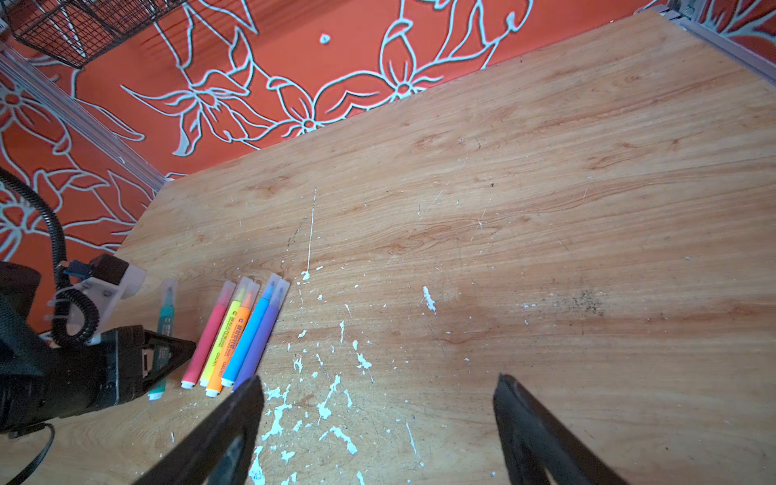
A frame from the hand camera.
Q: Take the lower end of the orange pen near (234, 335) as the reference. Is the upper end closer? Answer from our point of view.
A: No
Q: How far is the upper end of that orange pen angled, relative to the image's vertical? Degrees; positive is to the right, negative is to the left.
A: 23
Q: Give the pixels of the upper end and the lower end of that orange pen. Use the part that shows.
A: (256, 282) and (208, 396)
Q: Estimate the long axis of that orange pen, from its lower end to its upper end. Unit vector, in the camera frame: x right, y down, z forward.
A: [0.09, -0.79, 0.60]
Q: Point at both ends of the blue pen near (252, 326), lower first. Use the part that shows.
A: (224, 386) and (276, 274)
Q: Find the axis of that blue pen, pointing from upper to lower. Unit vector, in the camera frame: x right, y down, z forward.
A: [-0.21, 0.82, -0.54]
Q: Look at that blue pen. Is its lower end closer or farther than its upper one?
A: Closer
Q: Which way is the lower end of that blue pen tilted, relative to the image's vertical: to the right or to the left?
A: Left
